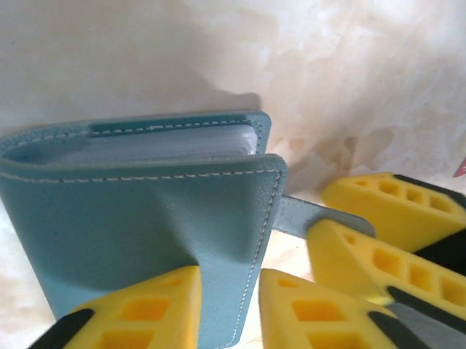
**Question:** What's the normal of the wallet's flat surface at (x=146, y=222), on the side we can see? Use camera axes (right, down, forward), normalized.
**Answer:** x=0.23, y=0.57, z=-0.79

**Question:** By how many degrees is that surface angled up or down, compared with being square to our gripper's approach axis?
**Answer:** 10 deg down

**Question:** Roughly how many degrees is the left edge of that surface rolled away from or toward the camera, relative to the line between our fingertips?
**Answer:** 13 deg toward the camera

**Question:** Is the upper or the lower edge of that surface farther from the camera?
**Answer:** The lower edge

